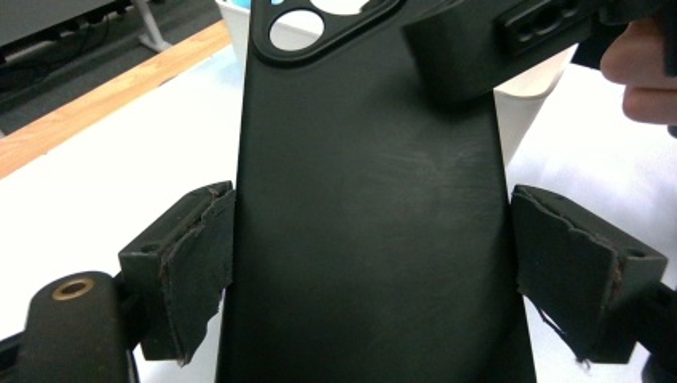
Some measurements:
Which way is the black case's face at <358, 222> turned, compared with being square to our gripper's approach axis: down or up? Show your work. Normal (right, down, forward): x=-0.02, y=-0.27, z=-0.96
Fingers: x=0.00, y=-0.30, z=0.95
Result: up
